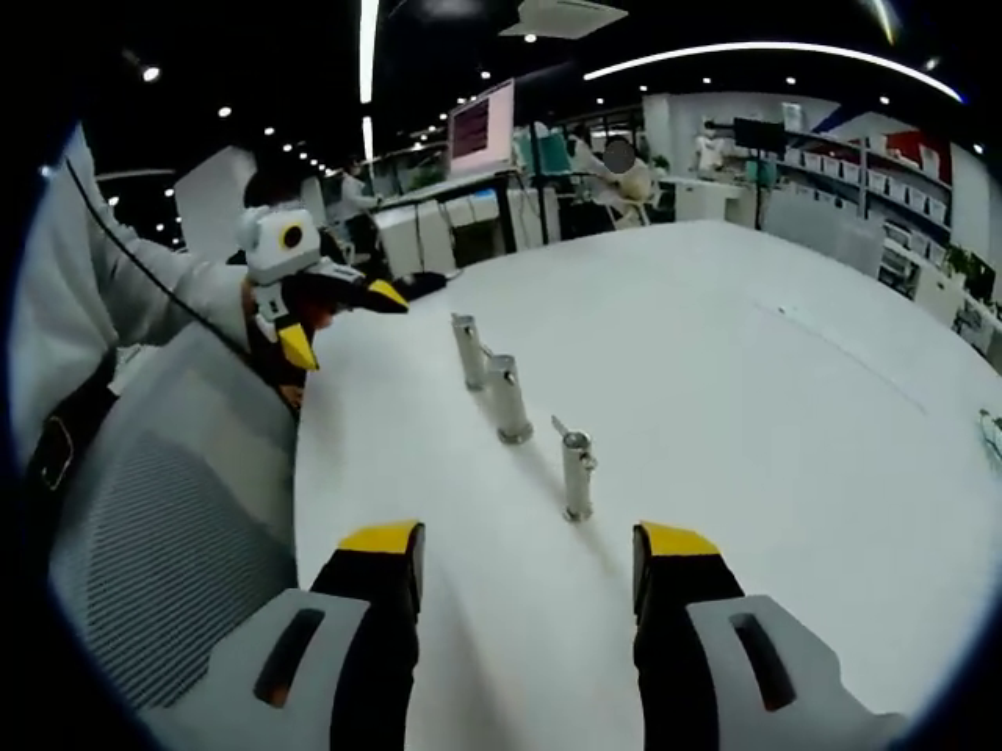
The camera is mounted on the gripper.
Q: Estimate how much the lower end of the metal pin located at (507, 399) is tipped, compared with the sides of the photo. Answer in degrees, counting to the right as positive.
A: 11
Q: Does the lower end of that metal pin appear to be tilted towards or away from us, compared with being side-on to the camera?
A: Away.
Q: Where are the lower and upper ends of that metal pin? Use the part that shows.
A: (516, 444) and (499, 354)
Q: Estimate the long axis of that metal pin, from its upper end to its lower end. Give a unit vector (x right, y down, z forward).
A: x=0.16, y=0.80, z=0.58
